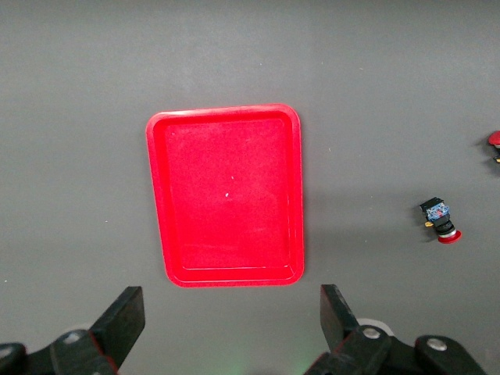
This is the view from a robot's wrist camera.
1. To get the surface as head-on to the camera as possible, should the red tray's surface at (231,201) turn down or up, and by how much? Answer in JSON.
{"turn": "up", "degrees": 16}
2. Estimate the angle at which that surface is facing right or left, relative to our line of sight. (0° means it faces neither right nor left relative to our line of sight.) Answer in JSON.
{"direction": "left", "degrees": 8}
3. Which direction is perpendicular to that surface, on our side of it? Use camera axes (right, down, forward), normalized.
(-0.07, 0.23, -0.97)
